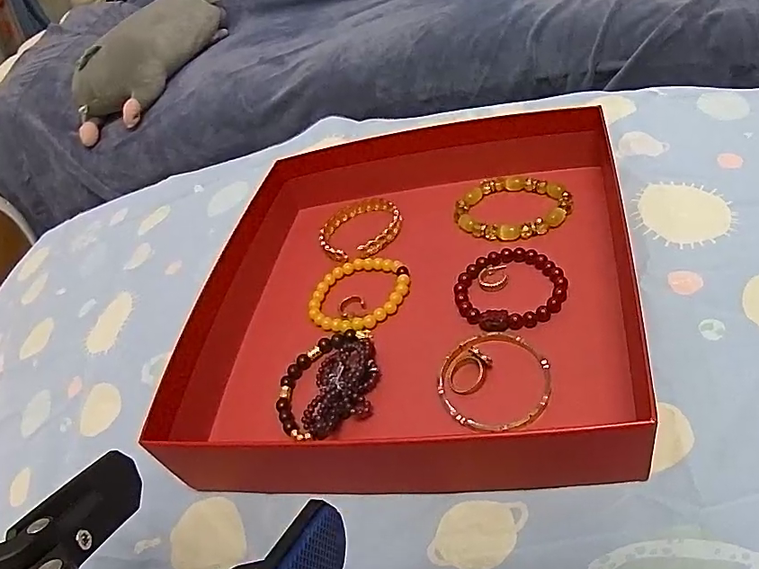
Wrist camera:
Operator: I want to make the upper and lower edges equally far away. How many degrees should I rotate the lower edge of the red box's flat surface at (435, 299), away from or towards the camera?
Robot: Turn it 44 degrees away from the camera.
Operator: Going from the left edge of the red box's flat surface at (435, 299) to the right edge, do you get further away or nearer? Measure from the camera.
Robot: Nearer.
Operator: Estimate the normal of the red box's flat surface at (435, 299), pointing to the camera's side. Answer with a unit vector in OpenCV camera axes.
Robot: [-0.33, -0.69, -0.64]
